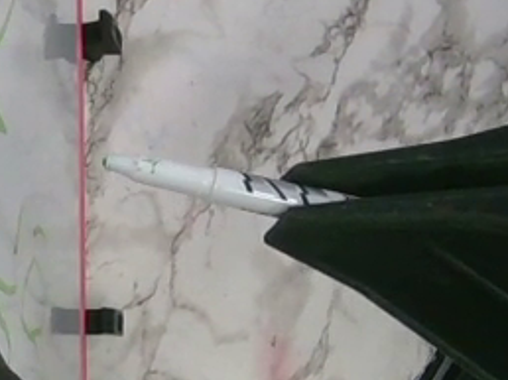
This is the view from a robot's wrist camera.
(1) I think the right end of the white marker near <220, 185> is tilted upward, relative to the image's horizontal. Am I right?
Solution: No.
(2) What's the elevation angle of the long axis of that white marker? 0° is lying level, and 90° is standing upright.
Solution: 36°.
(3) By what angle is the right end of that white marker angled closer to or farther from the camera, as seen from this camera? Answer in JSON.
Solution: {"direction": "farther", "degrees": 4}
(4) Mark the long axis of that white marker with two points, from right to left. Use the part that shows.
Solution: <347, 207> and <104, 165>
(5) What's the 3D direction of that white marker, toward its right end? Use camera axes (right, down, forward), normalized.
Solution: [0.98, 0.19, 0.11]
